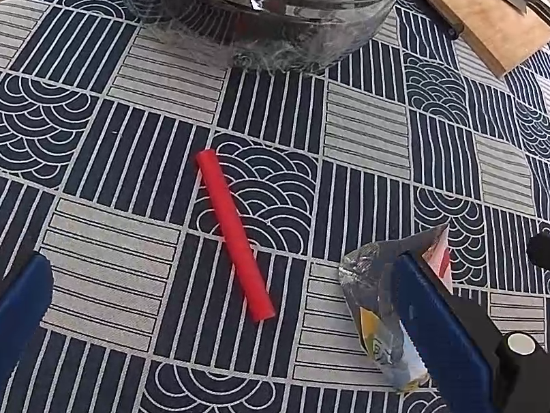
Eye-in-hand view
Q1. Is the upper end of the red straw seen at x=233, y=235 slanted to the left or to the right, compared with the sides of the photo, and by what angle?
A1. To the left by 21°.

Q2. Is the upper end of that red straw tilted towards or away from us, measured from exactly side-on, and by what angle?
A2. Away from us by 16°.

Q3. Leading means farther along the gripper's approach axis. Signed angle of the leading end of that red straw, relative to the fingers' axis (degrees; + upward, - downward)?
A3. 44

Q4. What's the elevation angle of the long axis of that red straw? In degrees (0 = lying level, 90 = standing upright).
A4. 1°.

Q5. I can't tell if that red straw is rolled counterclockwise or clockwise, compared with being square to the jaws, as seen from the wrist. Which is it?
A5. Counterclockwise.

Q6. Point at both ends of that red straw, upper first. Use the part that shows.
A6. x=201, y=150 and x=266, y=320

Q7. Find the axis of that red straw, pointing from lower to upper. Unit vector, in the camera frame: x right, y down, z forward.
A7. x=-0.38, y=-0.88, z=0.29

